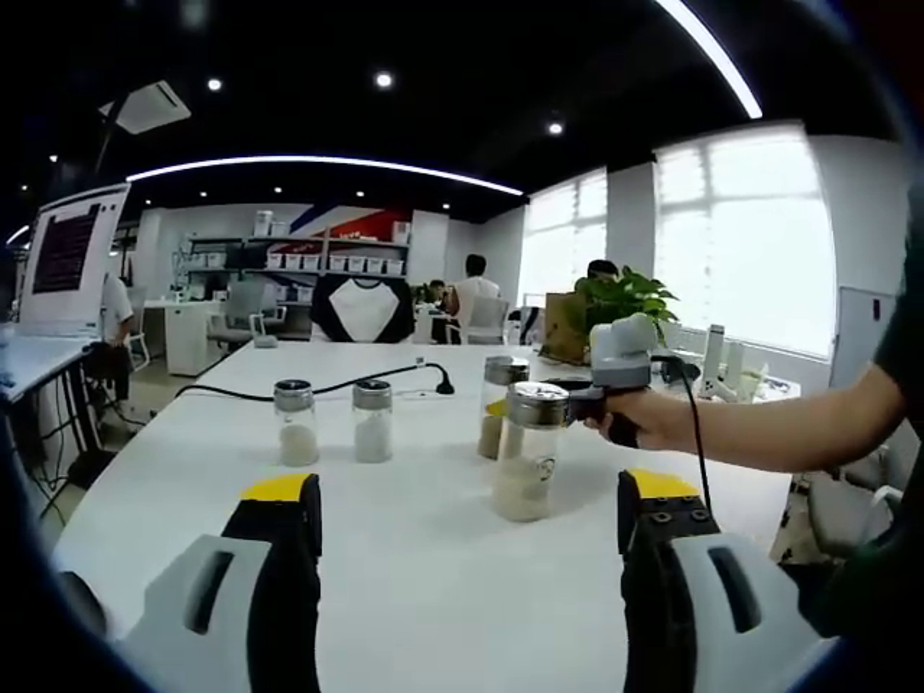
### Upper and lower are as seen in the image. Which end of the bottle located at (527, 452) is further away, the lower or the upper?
lower

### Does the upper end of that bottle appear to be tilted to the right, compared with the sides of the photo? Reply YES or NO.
YES

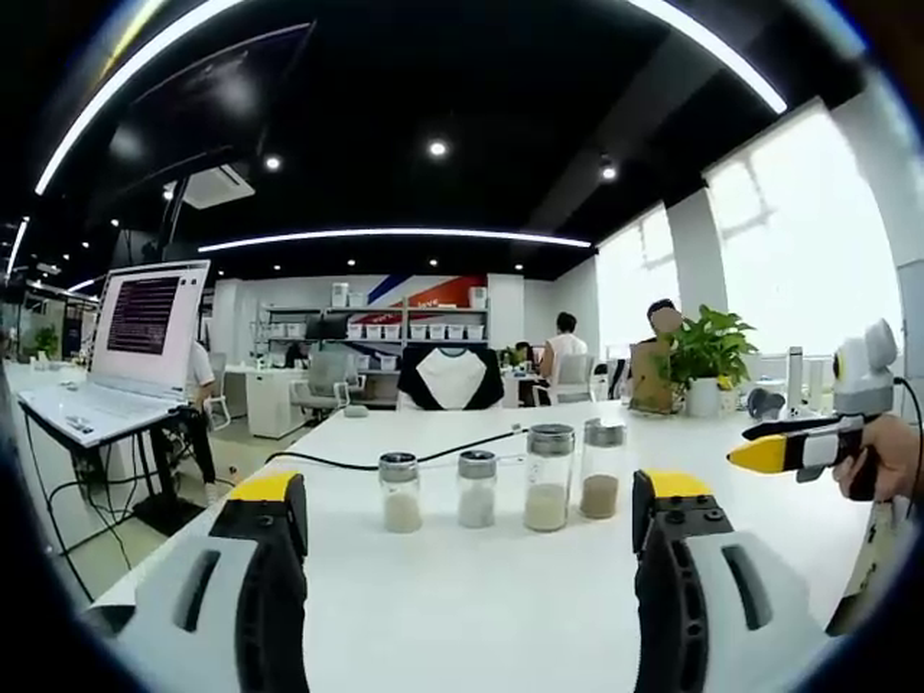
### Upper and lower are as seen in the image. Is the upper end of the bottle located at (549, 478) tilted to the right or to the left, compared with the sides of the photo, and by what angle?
3 degrees right

